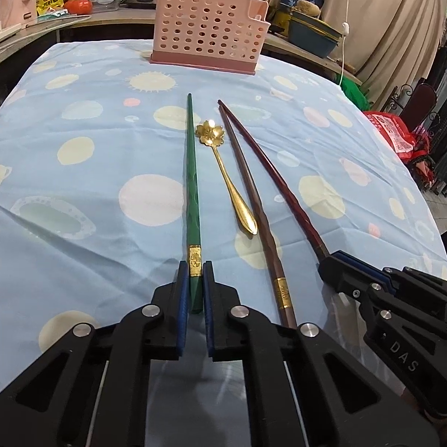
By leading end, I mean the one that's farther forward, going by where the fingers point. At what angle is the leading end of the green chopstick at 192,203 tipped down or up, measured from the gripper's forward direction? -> 39° up
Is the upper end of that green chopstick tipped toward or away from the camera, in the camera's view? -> away
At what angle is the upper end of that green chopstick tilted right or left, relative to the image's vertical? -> 2° left
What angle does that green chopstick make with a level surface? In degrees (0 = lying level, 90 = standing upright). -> 2°
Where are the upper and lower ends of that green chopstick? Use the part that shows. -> 189,93 and 196,312
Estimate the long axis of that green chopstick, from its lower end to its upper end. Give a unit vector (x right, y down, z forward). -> (-0.10, -0.85, 0.52)
